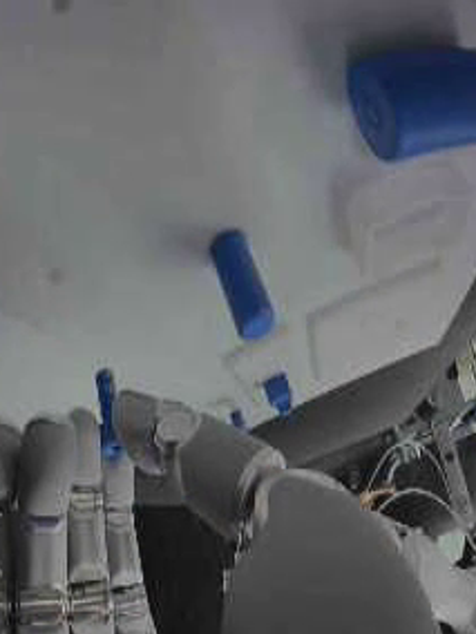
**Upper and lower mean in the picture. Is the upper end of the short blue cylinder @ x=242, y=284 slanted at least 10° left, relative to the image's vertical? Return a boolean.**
True

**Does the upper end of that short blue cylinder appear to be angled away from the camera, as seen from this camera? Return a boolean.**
True

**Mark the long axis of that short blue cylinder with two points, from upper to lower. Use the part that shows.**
x=220, y=232 and x=262, y=337

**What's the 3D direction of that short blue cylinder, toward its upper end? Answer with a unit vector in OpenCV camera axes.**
x=-0.33, y=-0.77, z=0.54

